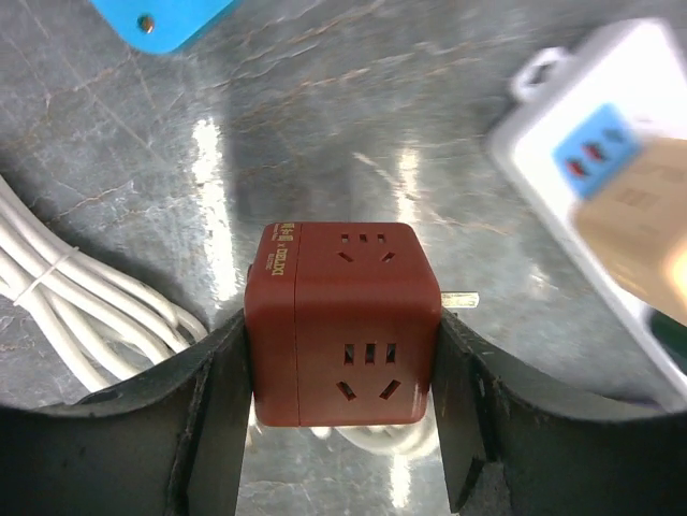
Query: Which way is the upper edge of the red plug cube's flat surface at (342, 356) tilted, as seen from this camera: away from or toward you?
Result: toward
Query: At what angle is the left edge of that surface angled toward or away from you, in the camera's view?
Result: toward by 3 deg
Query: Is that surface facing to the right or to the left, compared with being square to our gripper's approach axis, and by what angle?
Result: right by 4 deg
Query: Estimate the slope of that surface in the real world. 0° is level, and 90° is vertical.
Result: 6 deg
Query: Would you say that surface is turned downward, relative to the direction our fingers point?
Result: no
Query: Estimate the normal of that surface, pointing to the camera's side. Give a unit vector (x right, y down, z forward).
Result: (0.04, 0.40, -0.92)
